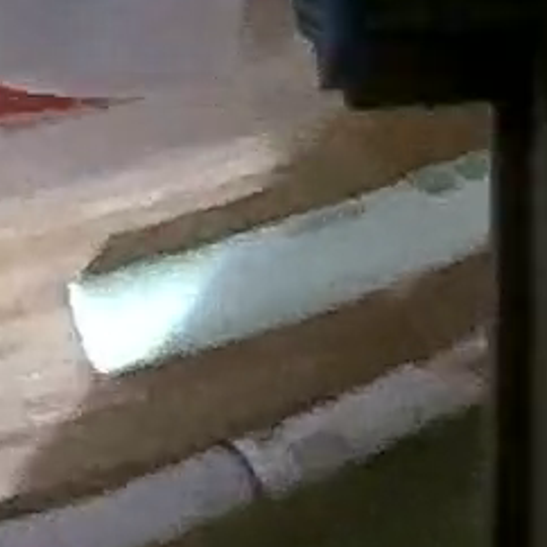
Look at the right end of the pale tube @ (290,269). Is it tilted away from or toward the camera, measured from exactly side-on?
Away from the camera.
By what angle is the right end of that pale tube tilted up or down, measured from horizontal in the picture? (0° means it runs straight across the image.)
Up by 18 degrees.
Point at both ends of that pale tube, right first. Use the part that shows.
(501,190) and (73,331)
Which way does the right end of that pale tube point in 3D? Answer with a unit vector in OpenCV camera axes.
(0.92, -0.32, 0.25)
